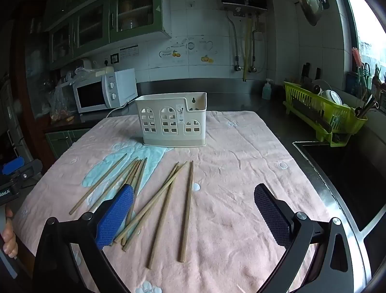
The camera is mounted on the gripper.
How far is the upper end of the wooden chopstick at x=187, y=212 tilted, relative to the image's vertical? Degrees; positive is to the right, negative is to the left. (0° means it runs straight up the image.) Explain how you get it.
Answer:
Ends: upper x=192, y=160; lower x=182, y=262
Result: 6
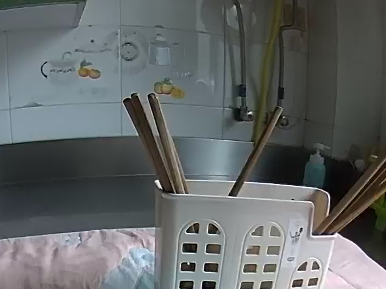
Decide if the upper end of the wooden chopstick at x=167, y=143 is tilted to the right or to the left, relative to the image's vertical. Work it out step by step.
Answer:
Ends: upper x=150, y=93; lower x=183, y=194
Result: to the left
